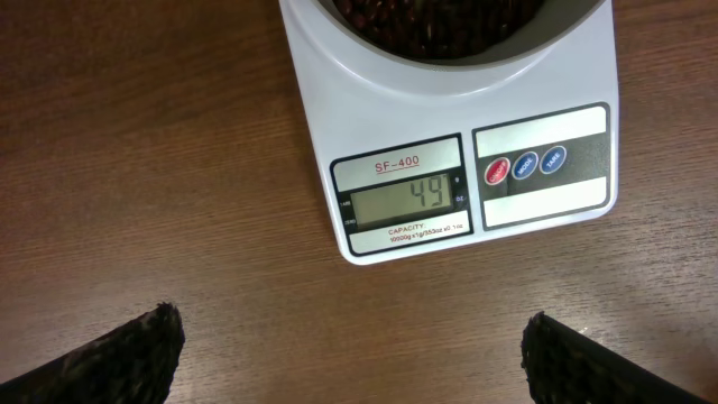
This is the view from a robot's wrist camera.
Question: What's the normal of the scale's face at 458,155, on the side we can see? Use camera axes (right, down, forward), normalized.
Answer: x=0.00, y=0.28, z=-0.96

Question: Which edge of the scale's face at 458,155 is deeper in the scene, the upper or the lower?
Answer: The lower edge

